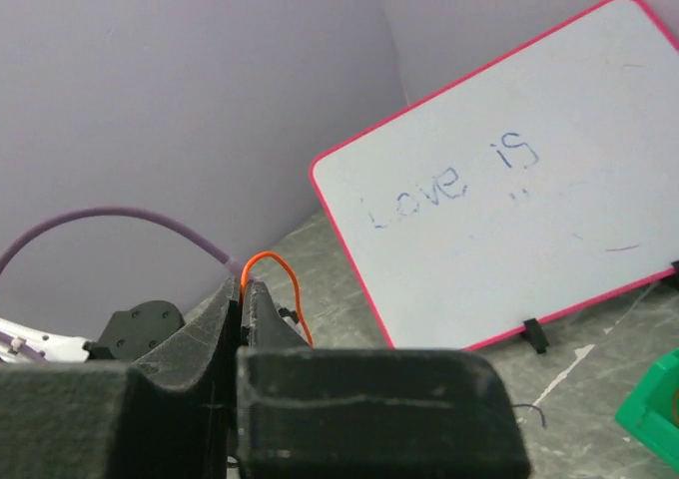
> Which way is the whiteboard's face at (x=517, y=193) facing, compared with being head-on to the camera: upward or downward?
up
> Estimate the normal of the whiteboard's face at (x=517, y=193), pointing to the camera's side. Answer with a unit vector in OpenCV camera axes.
[-0.19, -0.14, -0.97]
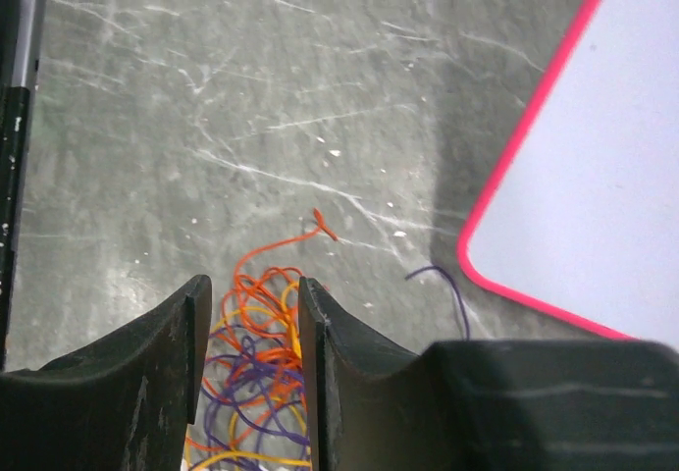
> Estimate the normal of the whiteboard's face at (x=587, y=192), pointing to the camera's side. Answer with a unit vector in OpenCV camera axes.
[-0.23, 0.38, -0.90]
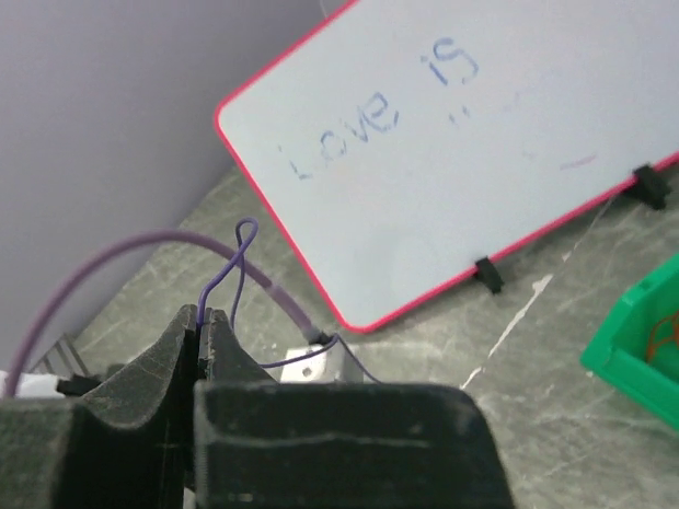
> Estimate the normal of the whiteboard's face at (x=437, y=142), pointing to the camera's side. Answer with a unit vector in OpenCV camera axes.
[-0.08, 0.05, -1.00]
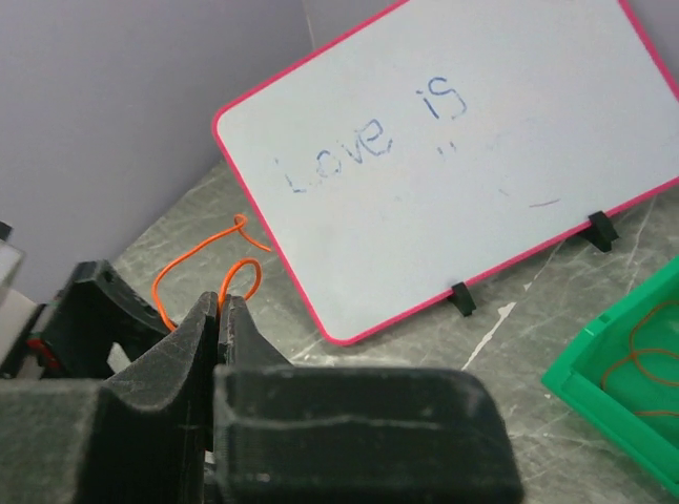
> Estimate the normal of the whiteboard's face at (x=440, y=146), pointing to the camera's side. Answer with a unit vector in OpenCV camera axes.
[0.05, 0.05, -1.00]
